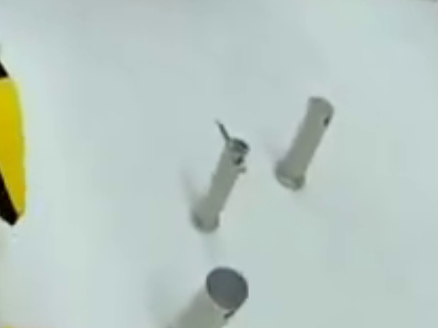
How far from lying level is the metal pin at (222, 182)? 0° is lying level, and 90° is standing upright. 88°
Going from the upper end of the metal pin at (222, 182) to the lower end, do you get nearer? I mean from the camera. no
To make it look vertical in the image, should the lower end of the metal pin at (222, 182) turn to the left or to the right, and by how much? turn it to the right by 25°
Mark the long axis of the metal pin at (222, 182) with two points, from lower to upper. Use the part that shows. (199, 229) and (243, 133)
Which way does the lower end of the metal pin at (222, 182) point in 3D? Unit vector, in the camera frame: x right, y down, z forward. x=-0.31, y=0.71, z=0.64
